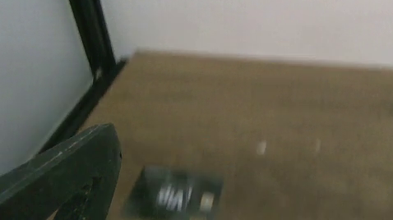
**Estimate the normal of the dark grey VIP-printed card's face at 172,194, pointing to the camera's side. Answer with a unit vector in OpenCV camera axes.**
[-0.09, -0.71, -0.70]

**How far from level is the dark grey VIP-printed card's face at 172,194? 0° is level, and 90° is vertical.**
1 degree

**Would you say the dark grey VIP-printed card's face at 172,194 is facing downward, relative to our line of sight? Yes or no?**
no

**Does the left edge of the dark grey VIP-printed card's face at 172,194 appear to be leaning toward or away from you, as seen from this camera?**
away

